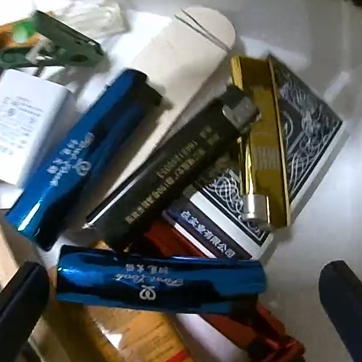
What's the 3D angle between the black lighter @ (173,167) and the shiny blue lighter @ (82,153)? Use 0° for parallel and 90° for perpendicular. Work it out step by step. Ends: right (248,96); left (98,239)
Axis, left to right (right, down, forward): x=0.72, y=-0.69, z=0.10
Other ends: upper (146,76); lower (23,234)
Other axis, lower to upper: x=0.54, y=-0.79, z=0.28
Result: 16 deg.
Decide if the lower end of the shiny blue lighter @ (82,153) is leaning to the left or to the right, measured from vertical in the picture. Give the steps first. Ends: lower (23,234); upper (146,76)
Result: Left.
